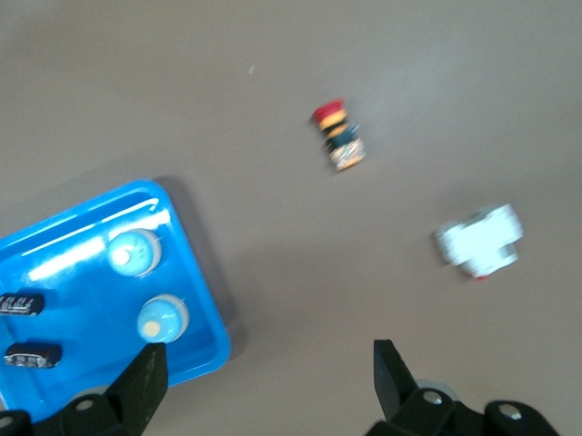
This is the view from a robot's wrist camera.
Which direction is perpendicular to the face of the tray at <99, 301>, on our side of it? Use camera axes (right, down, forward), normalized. (-0.08, 0.10, -0.99)
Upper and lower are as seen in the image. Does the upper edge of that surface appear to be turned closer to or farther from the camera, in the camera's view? Closer.
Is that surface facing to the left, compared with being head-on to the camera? Yes.
